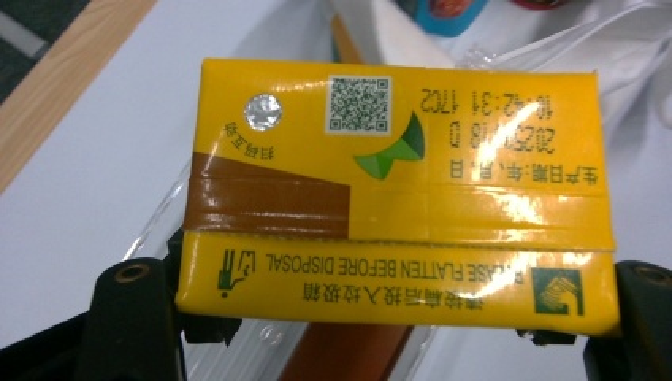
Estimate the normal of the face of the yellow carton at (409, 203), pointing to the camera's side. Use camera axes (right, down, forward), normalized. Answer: x=-0.03, y=-0.16, z=-0.99
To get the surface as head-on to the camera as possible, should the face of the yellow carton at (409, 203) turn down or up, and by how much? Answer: Turn it 7° down.
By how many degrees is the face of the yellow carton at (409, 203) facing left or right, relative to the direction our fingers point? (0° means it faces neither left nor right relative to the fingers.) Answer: 2° left.
